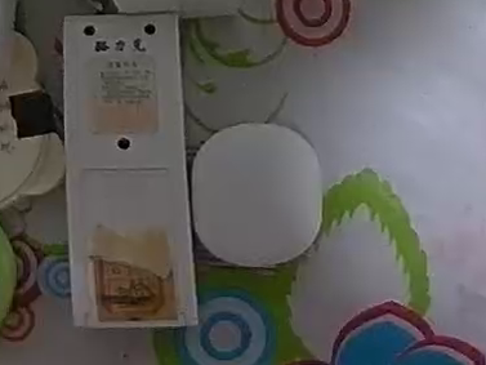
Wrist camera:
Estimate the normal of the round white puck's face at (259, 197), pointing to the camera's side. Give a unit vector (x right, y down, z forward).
(-0.01, -0.05, -1.00)
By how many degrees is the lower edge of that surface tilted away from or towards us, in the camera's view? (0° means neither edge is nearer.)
Towards by 2°
